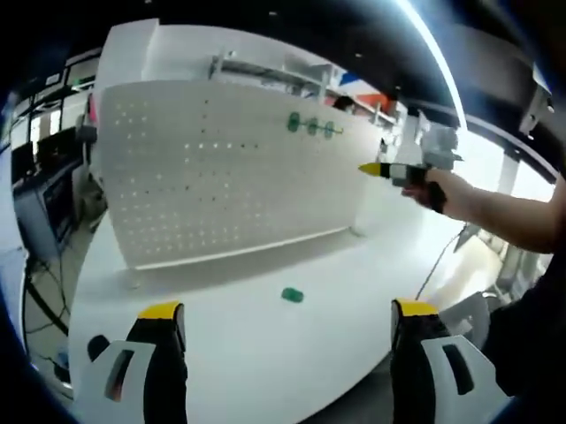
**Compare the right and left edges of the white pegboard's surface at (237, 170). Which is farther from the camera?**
the right edge

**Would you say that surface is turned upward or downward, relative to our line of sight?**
downward

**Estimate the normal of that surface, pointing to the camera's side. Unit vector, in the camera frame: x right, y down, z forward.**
(0.50, 0.47, -0.73)

